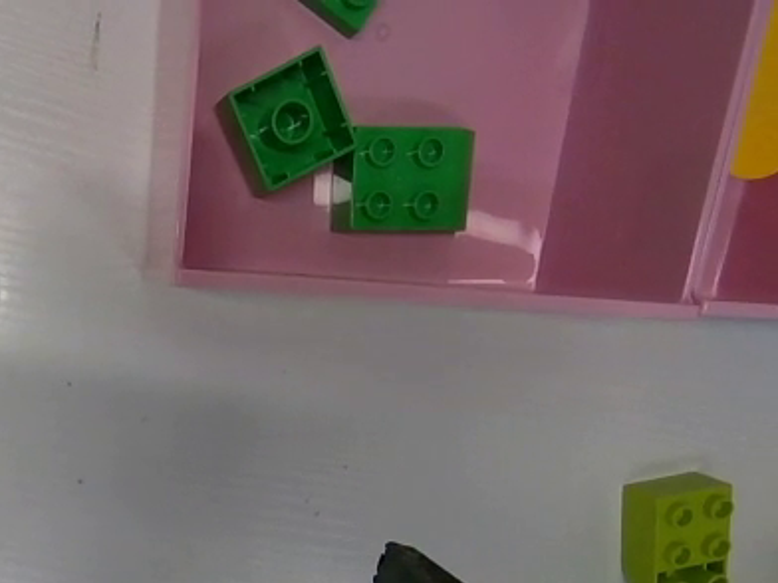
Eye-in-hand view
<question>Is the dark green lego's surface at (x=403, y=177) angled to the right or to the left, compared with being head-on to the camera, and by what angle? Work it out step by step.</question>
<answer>Normal (right, down, forward): [0.46, 0.09, -0.88]
Result: right by 28°</answer>
